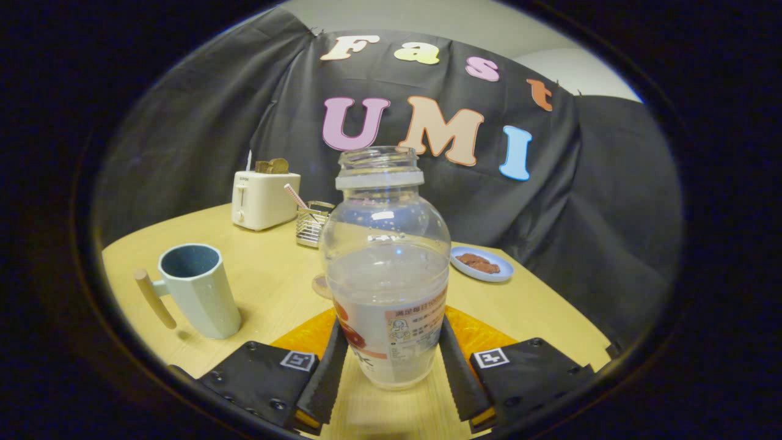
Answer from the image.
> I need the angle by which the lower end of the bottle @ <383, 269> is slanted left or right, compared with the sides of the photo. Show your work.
Ends: lower <397, 389>; upper <375, 146>
Result: Right by 5°
